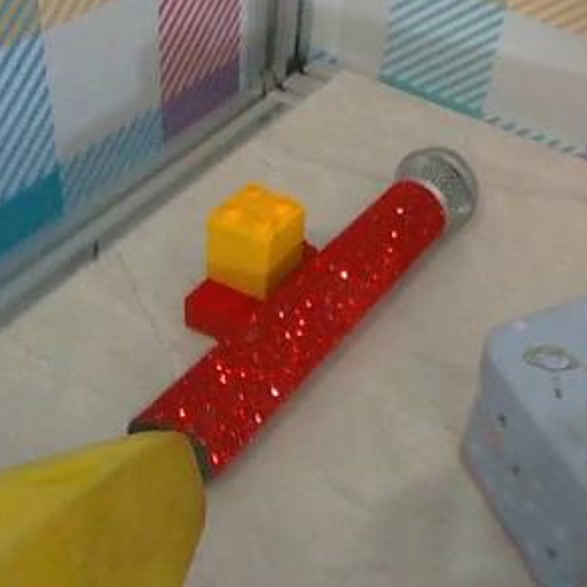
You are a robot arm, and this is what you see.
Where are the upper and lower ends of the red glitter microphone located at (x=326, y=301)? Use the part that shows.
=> (x=463, y=161) and (x=167, y=463)
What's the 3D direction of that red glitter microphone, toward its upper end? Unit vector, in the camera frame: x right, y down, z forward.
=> (0.59, -0.59, 0.55)
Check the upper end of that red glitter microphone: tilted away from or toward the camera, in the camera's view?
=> Away
